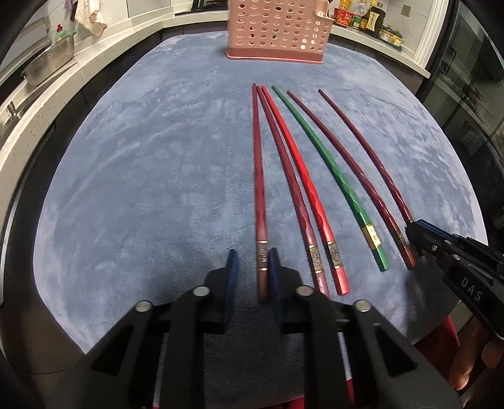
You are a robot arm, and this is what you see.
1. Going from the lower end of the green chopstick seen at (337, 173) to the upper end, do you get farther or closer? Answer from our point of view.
farther
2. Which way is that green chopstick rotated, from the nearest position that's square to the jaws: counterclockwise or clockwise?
counterclockwise
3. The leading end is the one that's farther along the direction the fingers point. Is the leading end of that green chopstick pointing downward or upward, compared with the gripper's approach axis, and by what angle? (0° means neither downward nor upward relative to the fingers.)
upward by 48 deg
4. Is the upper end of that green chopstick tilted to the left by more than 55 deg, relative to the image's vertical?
no
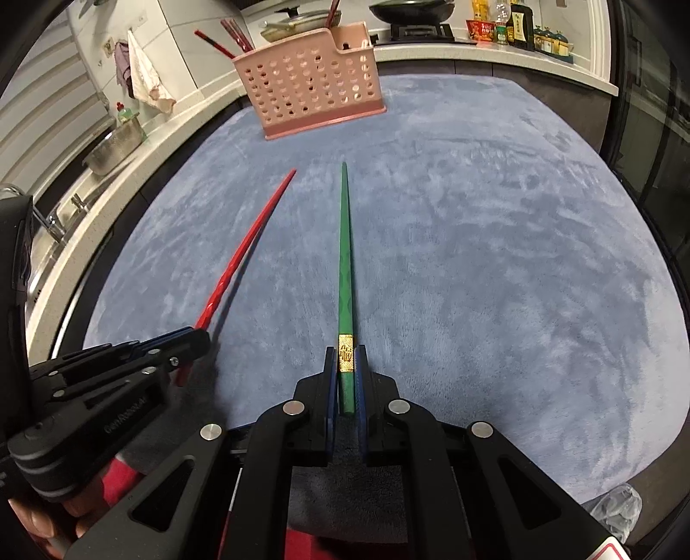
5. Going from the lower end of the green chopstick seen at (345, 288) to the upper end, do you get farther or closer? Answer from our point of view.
farther
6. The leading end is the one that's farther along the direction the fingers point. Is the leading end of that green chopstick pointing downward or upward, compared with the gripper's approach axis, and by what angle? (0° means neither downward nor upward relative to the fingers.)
upward by 35 deg
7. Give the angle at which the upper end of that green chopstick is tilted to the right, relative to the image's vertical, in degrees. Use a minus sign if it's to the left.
-1
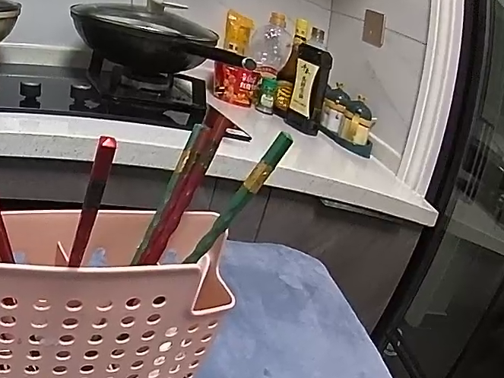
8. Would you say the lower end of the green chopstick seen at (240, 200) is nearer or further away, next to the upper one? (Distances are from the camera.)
further away
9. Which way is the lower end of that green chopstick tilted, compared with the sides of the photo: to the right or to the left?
to the left
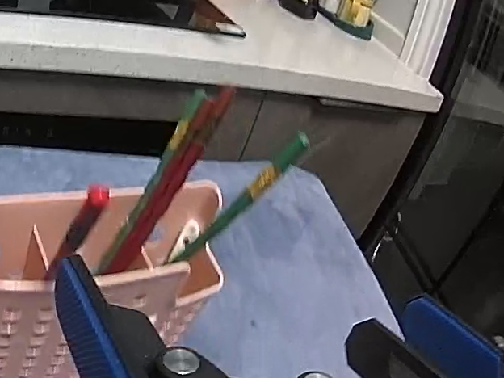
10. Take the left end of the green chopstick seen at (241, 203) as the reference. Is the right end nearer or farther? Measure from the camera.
nearer
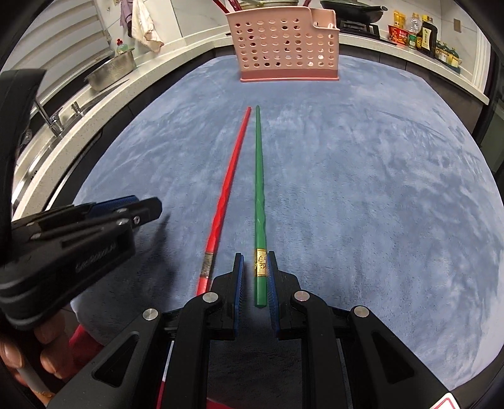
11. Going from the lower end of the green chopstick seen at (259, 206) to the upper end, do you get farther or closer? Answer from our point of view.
farther
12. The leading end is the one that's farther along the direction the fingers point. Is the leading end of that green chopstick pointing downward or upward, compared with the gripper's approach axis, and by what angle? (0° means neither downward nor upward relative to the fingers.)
upward by 43 deg
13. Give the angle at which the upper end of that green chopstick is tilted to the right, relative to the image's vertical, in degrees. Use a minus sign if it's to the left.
-1
